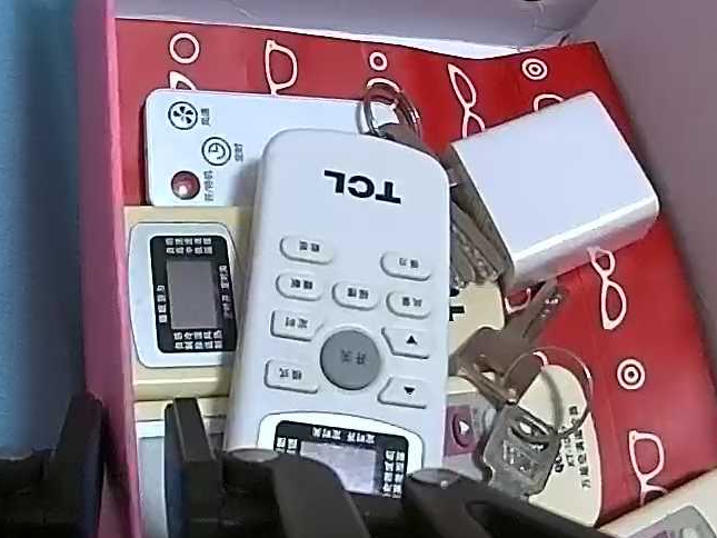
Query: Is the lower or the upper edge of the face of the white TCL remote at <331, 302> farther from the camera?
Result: Upper
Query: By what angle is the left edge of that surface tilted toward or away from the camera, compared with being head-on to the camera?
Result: Toward by 17 degrees
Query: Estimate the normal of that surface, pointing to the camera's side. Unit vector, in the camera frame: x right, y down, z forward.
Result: [0.30, -0.40, -0.87]
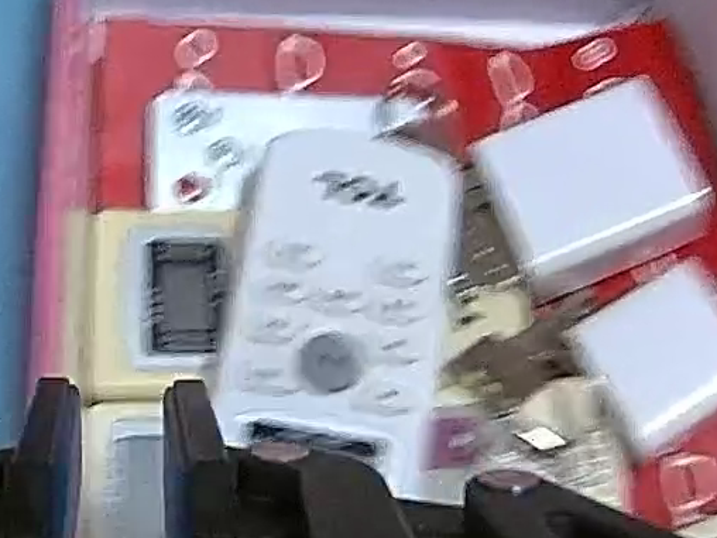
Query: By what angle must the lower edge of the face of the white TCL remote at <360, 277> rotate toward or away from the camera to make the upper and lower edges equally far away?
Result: Turn it away from the camera by 25 degrees
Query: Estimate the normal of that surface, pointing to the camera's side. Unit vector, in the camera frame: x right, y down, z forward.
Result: [0.14, -0.43, -0.89]
